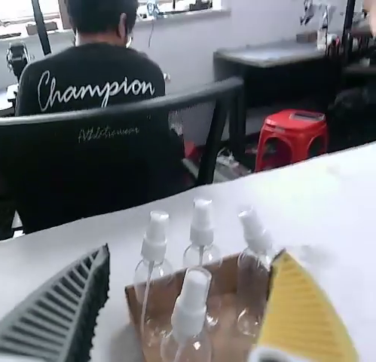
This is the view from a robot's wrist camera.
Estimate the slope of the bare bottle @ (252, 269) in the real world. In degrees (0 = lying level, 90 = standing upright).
80°
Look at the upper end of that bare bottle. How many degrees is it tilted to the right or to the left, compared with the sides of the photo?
7° right
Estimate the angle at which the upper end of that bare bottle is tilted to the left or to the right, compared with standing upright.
3° right
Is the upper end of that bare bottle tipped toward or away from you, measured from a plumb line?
Toward
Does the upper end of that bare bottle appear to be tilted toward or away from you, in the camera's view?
Toward
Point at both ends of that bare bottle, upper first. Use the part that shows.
(259, 209) and (243, 334)
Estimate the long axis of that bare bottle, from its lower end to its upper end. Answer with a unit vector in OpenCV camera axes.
[-0.03, -0.80, -0.60]
